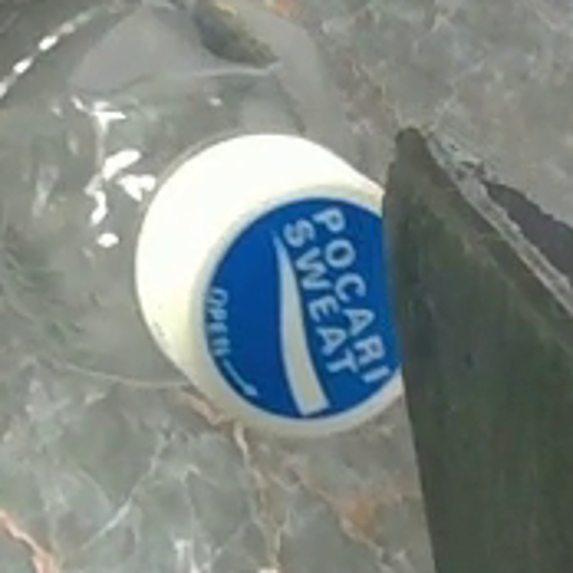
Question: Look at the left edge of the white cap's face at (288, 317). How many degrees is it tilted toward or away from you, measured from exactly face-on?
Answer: toward me by 15°

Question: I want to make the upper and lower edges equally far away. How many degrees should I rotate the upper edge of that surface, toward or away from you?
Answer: turn it away from me by 23°

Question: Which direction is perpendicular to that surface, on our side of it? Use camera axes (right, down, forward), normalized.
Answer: x=0.23, y=0.36, z=-0.90

